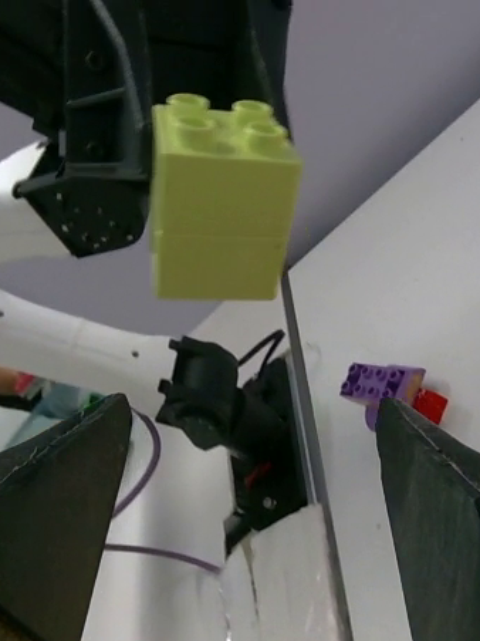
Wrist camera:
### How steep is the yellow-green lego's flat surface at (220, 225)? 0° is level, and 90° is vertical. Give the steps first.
Normal (right, down, forward): [0.12, 0.58, -0.80]
Up: [-0.75, -0.48, -0.44]
Result: 89 deg

